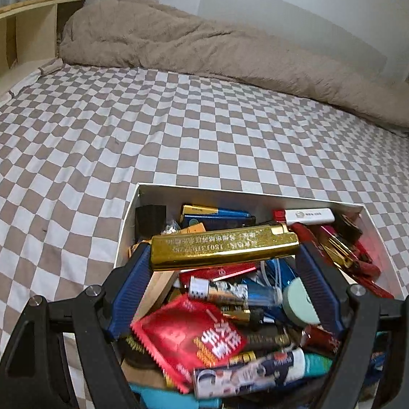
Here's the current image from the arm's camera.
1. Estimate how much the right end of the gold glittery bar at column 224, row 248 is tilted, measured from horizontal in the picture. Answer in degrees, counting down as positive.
-7
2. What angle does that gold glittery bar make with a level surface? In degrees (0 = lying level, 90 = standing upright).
15°
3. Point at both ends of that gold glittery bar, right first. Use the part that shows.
column 297, row 236 and column 150, row 255
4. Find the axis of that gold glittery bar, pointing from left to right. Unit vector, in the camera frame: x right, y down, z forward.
x=0.99, y=-0.12, z=-0.03
